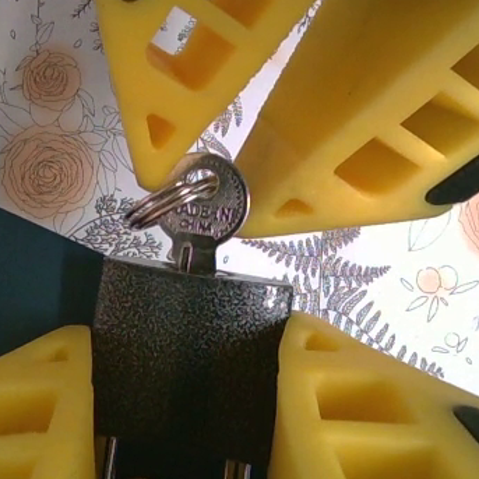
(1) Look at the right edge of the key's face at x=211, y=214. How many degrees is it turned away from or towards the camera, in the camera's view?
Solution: Away by 5°
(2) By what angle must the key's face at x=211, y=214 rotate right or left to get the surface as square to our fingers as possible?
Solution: Turn it left by 2°
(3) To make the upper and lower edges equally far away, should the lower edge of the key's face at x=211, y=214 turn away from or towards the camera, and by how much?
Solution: 0°
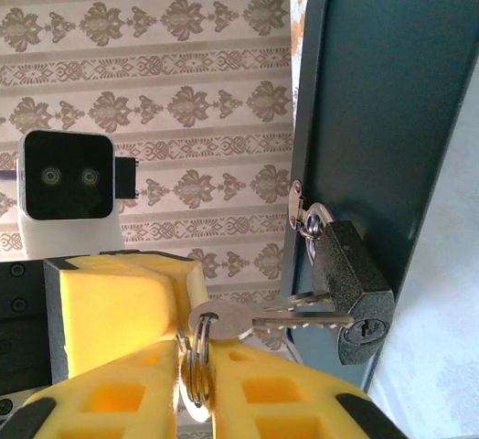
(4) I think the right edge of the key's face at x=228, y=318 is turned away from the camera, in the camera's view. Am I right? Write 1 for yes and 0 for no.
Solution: 1
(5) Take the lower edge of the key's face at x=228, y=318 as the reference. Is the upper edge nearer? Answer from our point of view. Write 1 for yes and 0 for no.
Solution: 0
